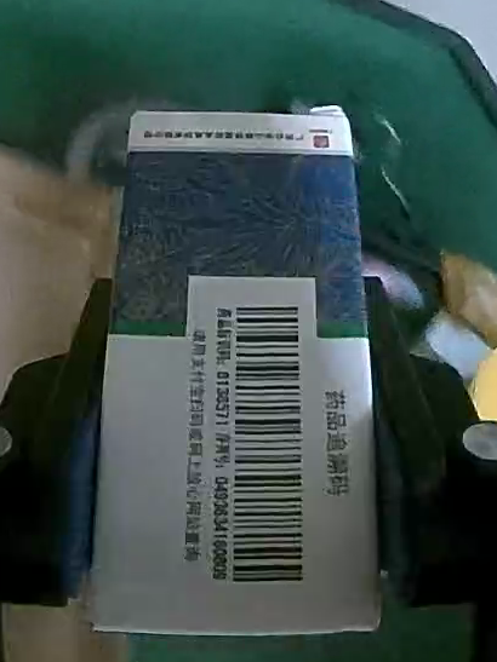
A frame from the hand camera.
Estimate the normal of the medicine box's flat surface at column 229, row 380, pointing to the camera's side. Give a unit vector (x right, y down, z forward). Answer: x=-0.01, y=-0.39, z=-0.92
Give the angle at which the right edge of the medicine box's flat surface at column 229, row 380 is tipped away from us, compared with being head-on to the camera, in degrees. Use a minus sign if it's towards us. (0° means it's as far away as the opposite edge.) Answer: -2
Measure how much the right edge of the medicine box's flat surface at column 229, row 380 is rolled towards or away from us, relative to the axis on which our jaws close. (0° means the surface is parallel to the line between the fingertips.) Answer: 2 deg towards
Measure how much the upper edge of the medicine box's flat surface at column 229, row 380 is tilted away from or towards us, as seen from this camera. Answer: 19 deg away
